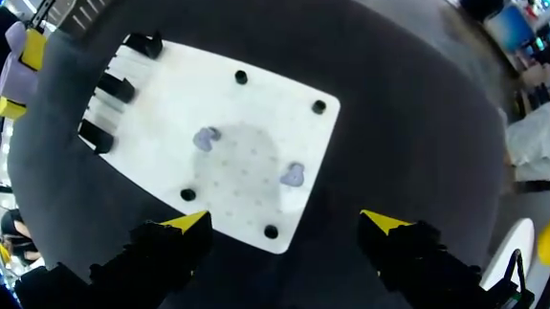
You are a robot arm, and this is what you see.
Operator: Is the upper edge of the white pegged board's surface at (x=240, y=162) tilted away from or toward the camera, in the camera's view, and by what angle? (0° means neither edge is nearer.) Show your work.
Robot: Normal (right, down, forward): x=0.01, y=-0.12, z=-0.99
Result: 5 degrees away from the camera
